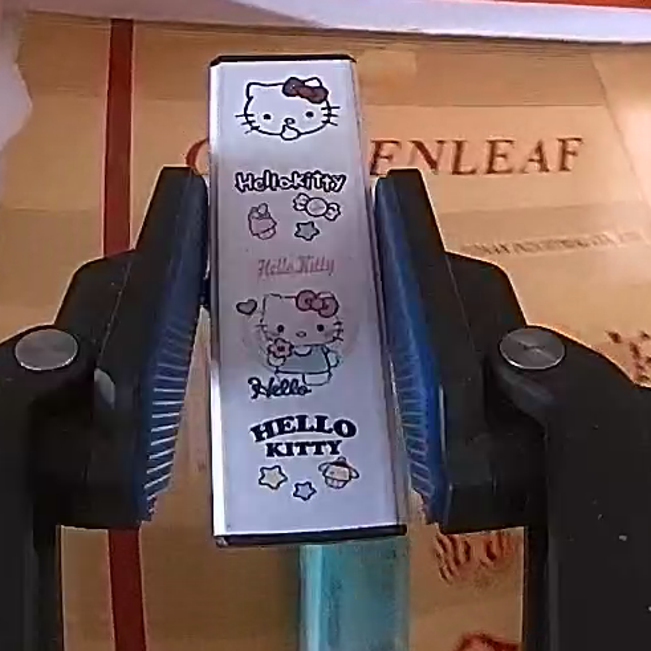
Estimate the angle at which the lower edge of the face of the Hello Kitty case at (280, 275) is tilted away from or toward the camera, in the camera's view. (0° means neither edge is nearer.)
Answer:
16 degrees toward
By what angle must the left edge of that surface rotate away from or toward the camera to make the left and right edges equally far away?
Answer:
turn it 3 degrees away from the camera
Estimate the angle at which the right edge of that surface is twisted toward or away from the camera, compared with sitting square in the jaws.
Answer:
3 degrees away
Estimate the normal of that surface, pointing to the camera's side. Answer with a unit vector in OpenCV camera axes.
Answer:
[0.10, -0.22, -0.97]
